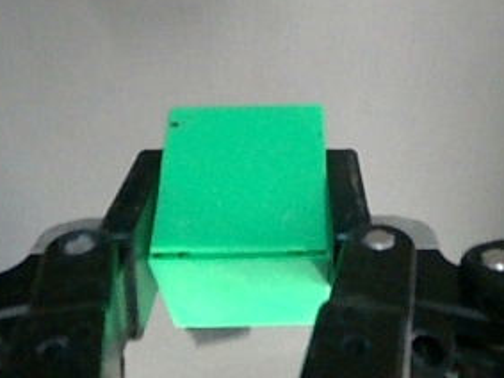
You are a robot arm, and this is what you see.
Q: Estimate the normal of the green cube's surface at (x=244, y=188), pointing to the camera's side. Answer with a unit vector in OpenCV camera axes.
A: x=-0.06, y=-0.53, z=-0.85
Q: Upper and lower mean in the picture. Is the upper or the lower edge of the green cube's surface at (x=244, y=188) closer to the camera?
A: The lower edge
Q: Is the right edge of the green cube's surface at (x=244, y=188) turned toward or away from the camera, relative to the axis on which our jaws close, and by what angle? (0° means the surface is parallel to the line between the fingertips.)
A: 0 degrees
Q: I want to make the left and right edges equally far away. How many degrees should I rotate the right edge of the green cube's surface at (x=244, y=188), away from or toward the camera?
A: Turn it away from the camera by 5 degrees
